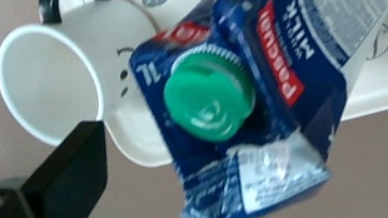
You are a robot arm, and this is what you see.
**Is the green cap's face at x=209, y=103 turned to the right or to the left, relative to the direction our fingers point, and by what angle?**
left by 22°

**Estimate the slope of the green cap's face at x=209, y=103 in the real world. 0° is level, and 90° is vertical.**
5°

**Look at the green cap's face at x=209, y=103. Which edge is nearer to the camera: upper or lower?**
upper

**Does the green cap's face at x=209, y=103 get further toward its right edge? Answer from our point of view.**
no

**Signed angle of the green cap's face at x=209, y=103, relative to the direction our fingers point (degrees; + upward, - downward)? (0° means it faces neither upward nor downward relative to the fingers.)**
-11

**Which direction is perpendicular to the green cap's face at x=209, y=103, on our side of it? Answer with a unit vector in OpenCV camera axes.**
[-0.51, 0.52, -0.69]

